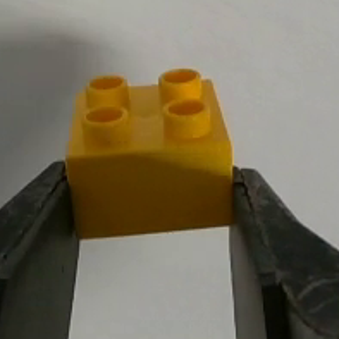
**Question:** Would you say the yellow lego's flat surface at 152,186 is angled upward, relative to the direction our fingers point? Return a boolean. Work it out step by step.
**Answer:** Normal (right, down, forward): [0.03, 0.55, -0.84]
Fingers: [0.02, -0.83, 0.56]
Result: True

